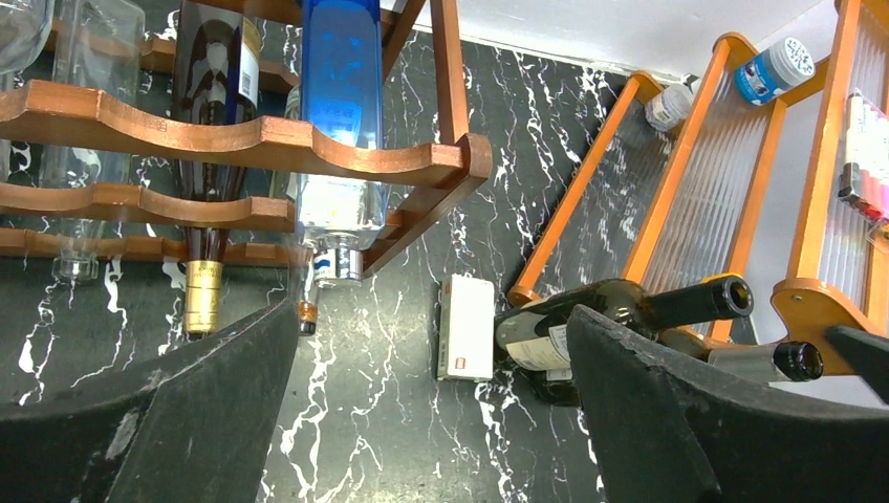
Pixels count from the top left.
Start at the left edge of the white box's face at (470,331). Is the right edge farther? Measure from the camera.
yep
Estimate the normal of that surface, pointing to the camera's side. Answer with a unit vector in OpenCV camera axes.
(0.39, -0.28, -0.88)
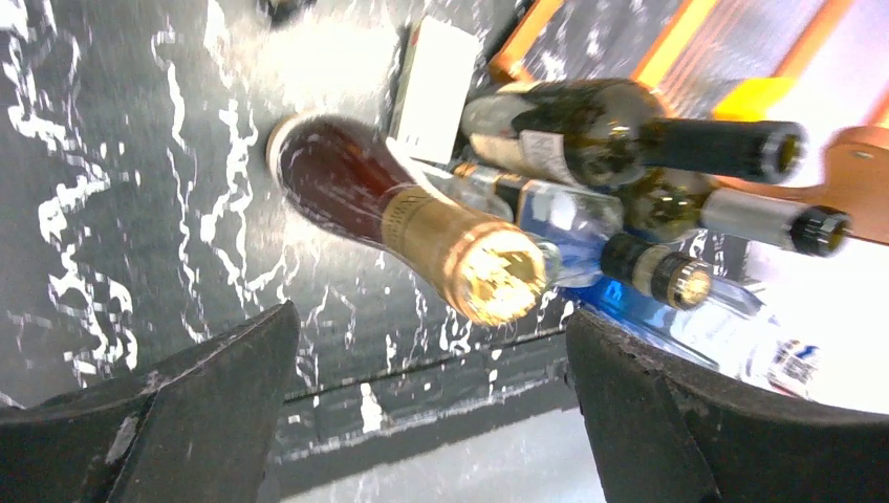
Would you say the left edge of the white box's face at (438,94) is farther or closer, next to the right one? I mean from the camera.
closer
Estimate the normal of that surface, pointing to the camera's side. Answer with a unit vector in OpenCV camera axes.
(0.41, 0.29, -0.86)
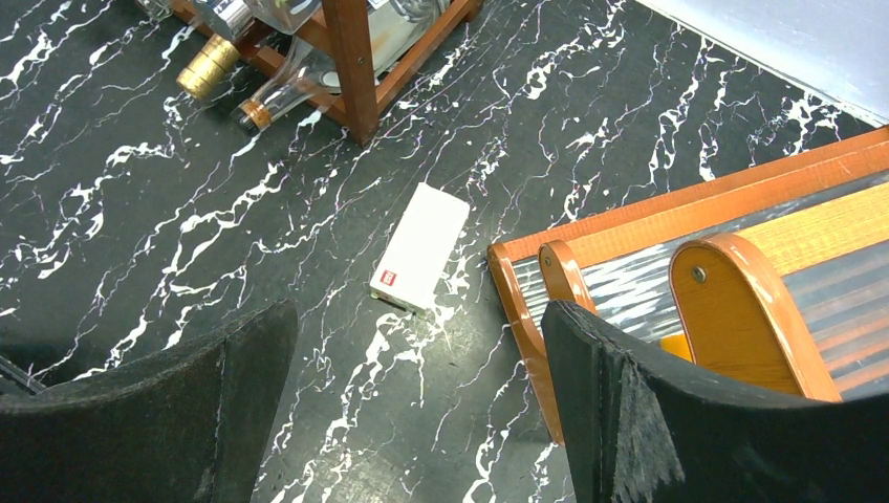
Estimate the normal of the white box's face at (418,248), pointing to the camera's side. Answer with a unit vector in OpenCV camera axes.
(0.08, -0.26, -0.96)
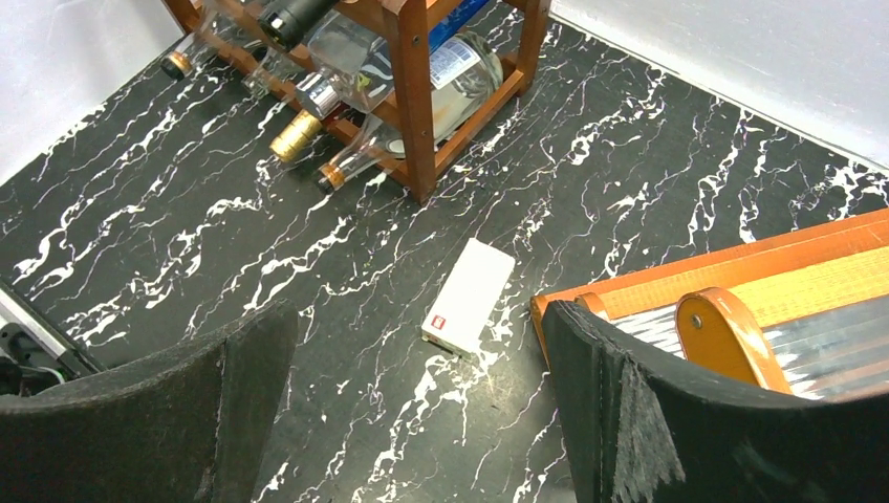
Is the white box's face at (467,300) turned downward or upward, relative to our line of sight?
upward
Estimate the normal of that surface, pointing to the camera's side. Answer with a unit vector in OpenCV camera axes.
(-0.01, -0.37, -0.93)
